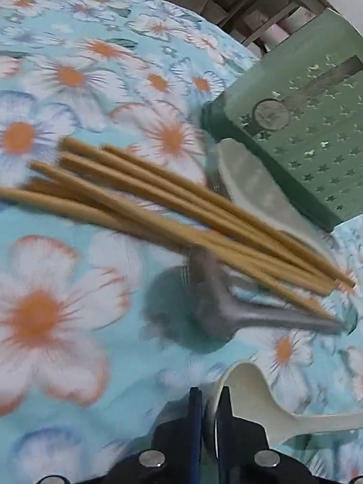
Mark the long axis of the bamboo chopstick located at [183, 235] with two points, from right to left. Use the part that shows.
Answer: [332, 318] and [31, 163]
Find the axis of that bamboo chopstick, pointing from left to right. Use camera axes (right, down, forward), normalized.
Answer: x=0.80, y=0.41, z=0.43
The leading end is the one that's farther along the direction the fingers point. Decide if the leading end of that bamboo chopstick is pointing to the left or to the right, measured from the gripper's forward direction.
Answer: right
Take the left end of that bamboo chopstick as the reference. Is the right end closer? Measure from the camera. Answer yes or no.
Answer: no
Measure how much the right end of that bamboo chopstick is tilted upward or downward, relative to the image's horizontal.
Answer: down by 27 degrees
